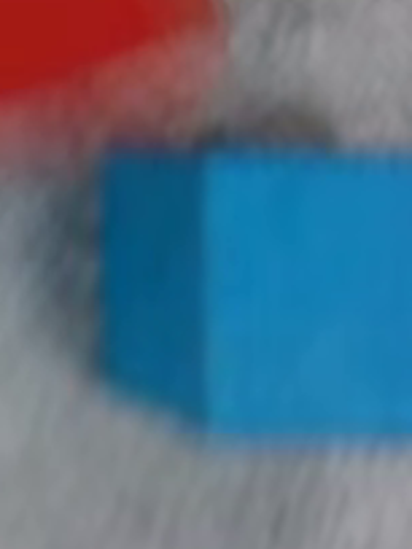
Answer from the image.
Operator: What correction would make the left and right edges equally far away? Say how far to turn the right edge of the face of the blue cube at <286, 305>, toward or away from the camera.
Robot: turn it toward the camera by 23°
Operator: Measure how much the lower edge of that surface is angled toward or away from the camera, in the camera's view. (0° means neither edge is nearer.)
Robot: away by 1°
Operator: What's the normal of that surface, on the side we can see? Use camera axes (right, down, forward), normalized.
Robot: (0.35, 0.01, -0.94)
